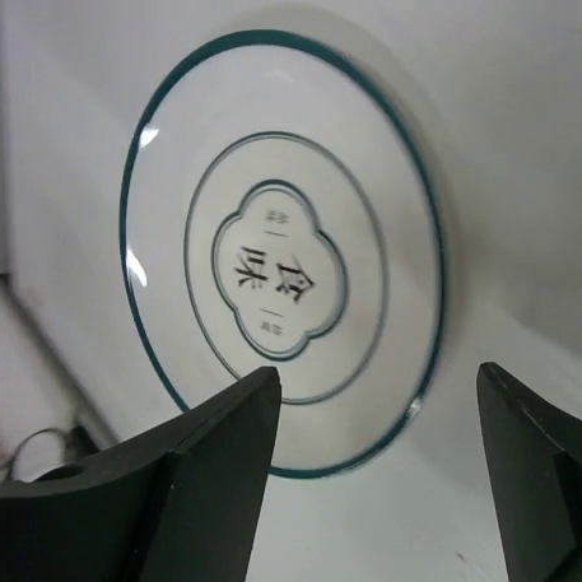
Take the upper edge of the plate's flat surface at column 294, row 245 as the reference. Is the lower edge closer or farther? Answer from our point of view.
Farther

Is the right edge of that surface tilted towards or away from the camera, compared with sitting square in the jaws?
Towards

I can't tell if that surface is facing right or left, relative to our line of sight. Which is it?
Left

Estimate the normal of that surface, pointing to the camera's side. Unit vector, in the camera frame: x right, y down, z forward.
x=-0.75, y=0.23, z=-0.63

